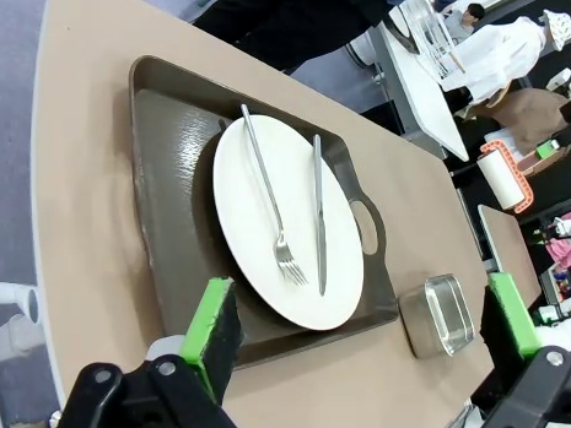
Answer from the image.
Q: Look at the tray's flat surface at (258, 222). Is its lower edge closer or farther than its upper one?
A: Closer.
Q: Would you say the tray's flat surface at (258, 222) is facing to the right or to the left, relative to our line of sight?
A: Right.
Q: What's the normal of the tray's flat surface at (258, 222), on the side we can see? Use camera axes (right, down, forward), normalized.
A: [0.71, -0.37, -0.60]
